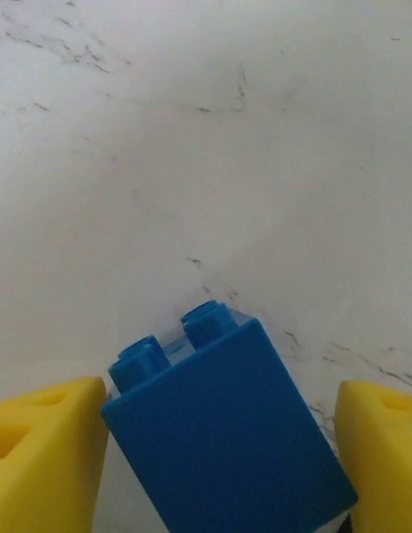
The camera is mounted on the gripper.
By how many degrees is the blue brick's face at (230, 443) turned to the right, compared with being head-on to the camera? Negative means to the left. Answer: 8
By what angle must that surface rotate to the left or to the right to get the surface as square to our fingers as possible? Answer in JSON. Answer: {"turn": "left", "degrees": 8}
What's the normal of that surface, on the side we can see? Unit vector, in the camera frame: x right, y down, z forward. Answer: [0.07, 0.00, -1.00]
